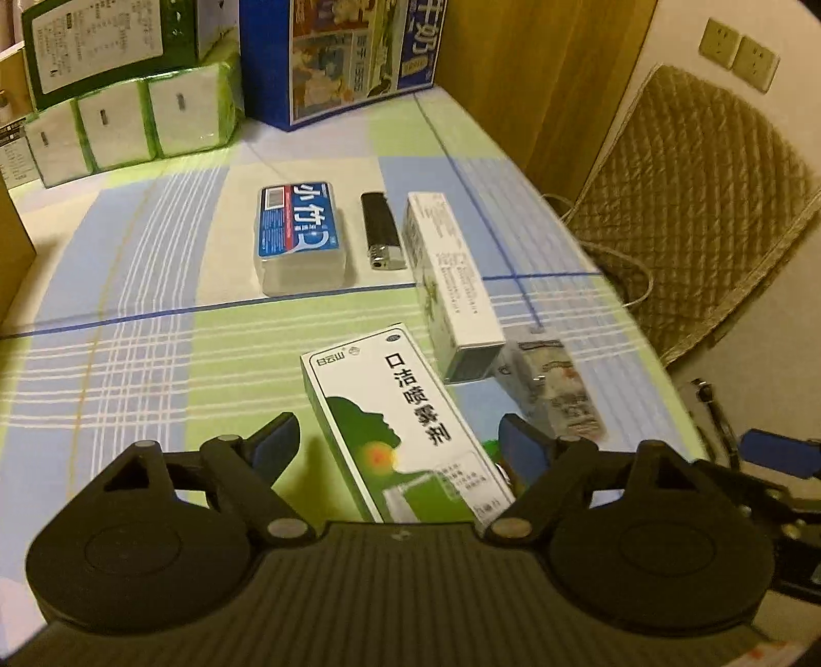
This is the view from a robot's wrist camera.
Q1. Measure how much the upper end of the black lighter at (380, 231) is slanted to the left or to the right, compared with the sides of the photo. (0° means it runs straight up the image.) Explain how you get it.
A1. Ends: upper (373, 191); lower (389, 272)
Result: To the left by 11 degrees

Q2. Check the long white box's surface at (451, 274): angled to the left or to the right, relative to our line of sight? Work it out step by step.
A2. Normal (right, down, forward): x=0.15, y=-0.57, z=-0.81
Result: To the right

